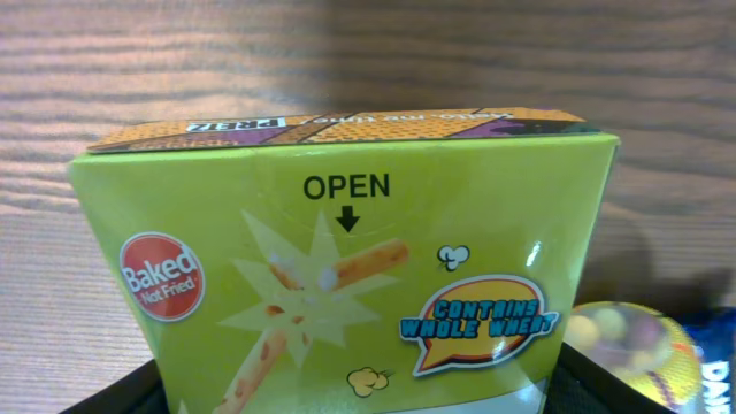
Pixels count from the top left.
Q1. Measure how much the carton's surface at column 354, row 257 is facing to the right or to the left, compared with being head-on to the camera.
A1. Right by 1 degree

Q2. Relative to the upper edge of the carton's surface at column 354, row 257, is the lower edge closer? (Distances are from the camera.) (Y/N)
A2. N

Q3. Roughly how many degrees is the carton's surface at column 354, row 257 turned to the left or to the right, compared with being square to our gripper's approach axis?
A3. Right by 3 degrees

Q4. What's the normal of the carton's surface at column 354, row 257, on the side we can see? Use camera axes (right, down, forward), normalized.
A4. (0.05, 0.35, -0.94)

